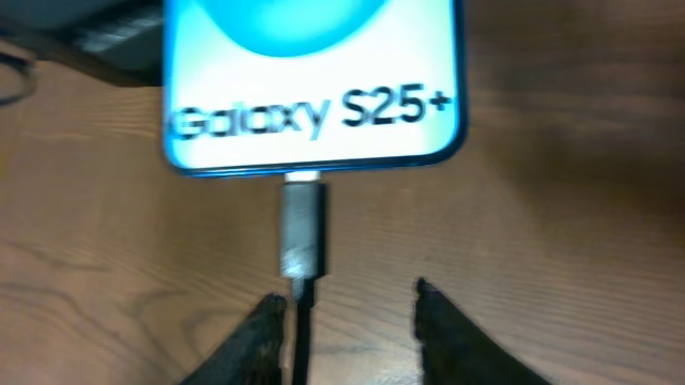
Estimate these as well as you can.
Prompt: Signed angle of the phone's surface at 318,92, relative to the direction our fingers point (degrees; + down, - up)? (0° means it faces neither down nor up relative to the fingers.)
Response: -24

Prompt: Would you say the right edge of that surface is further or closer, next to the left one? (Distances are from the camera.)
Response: closer

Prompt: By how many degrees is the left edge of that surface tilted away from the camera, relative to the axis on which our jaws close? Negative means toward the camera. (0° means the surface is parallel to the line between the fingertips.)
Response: 12

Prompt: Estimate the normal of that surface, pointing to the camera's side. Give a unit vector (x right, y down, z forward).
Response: x=-0.20, y=0.00, z=-0.98

